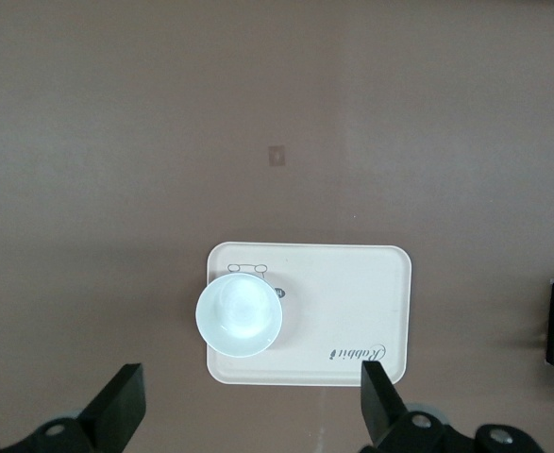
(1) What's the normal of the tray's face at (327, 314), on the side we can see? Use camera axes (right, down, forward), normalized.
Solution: (0.00, 0.07, -1.00)
